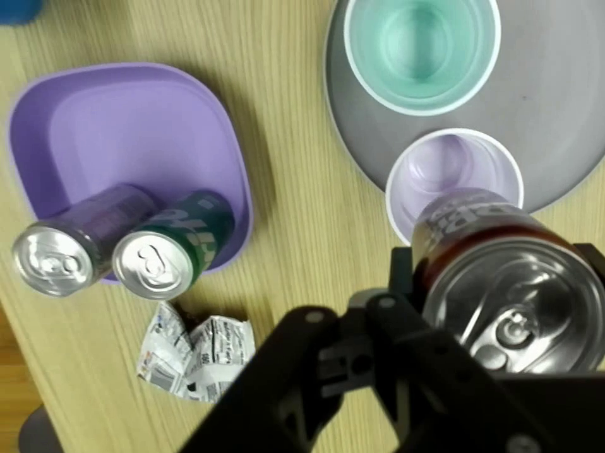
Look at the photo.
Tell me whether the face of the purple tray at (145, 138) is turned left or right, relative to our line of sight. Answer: Left.
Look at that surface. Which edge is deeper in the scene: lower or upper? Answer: The lower edge.
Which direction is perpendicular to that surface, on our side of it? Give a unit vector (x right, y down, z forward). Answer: (-0.17, 0.32, -0.93)
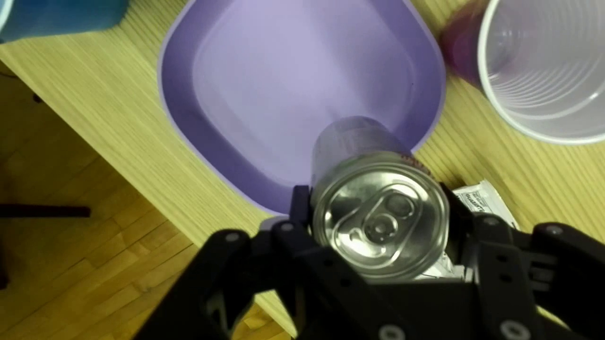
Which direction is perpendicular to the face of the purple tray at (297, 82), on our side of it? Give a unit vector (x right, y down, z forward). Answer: (-0.09, 0.34, -0.94)
